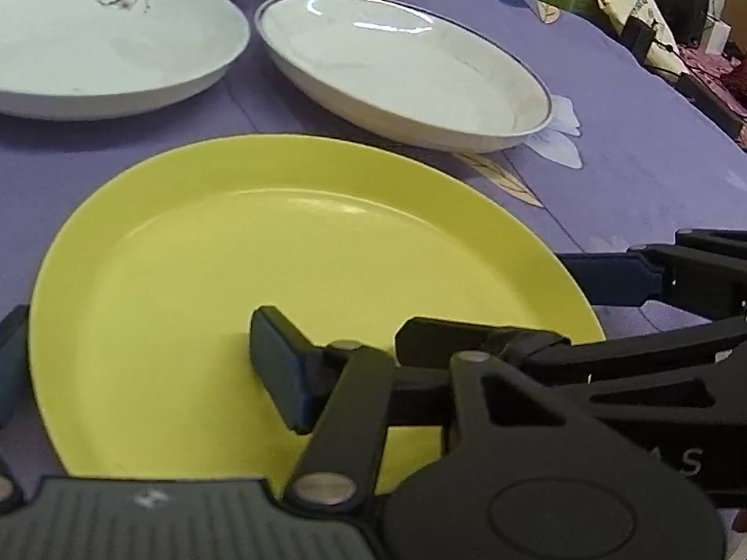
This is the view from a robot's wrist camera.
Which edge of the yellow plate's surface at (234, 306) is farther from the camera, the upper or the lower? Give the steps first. Normal (right, down, forward): (0.34, -0.69, -0.64)
Result: The upper edge
